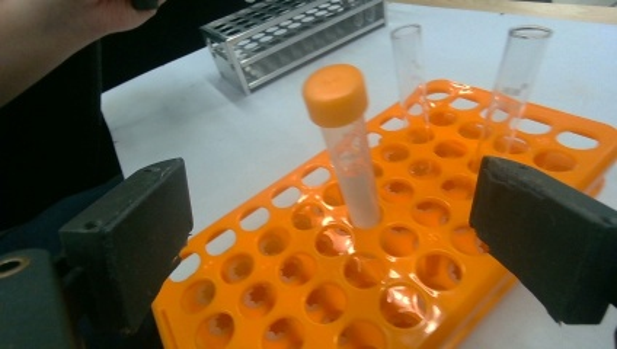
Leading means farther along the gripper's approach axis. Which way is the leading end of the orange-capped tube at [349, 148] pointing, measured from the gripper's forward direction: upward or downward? Down.
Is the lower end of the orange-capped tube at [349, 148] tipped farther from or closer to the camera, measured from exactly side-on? Farther.
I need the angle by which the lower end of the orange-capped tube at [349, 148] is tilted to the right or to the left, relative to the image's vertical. Right by 14°.
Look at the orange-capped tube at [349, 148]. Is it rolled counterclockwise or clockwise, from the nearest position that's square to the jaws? CCW.
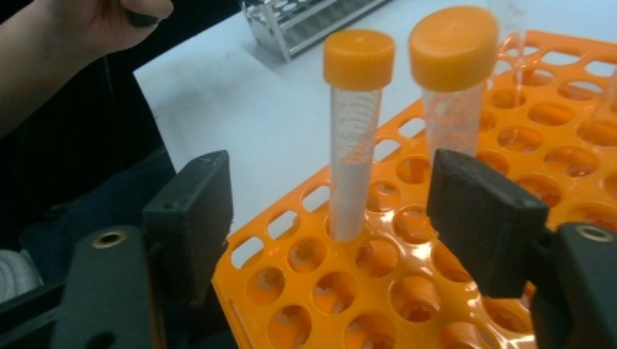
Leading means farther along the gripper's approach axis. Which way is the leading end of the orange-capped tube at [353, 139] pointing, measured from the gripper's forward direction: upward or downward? Down.
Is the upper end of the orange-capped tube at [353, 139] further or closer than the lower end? Closer.
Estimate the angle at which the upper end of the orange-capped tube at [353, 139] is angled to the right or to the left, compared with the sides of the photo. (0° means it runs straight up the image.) Right by 4°.
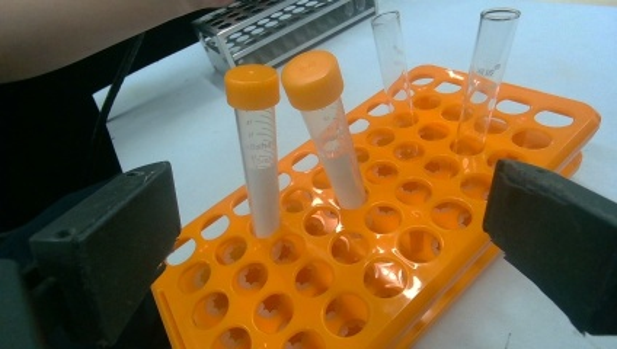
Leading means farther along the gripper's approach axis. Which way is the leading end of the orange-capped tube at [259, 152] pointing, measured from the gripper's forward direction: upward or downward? Down.
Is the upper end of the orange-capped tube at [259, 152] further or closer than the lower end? Closer.
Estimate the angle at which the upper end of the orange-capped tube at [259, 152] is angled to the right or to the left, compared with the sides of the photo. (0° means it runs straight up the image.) Left by 4°.
